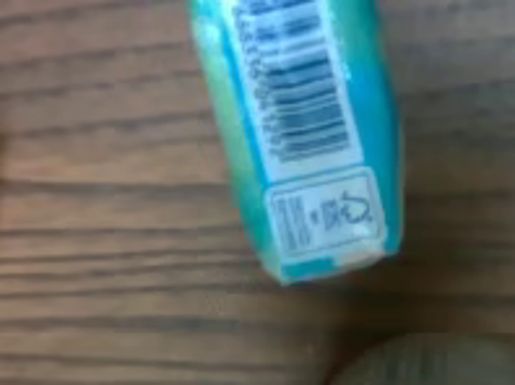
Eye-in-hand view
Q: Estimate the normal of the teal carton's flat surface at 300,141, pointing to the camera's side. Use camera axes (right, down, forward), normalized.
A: x=-0.04, y=-0.12, z=-0.99
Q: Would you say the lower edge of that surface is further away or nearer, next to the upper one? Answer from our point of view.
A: Nearer.
